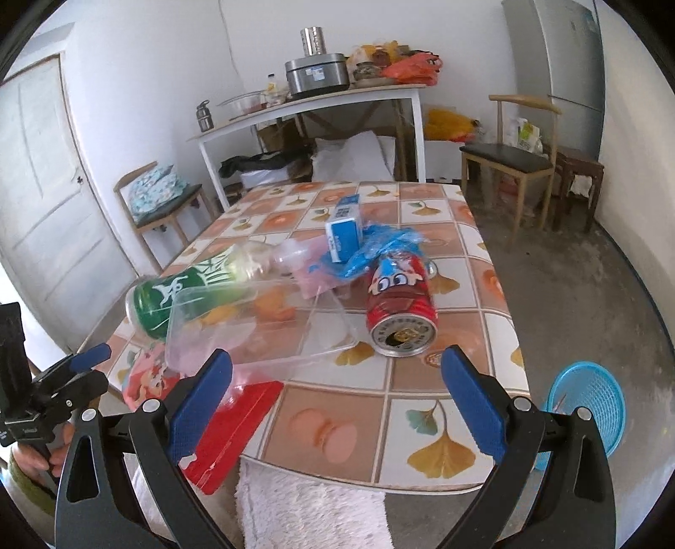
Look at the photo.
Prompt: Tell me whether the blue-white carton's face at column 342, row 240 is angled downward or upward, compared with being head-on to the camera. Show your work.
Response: Normal (right, down, forward): (-0.09, 0.40, -0.91)
Result: down

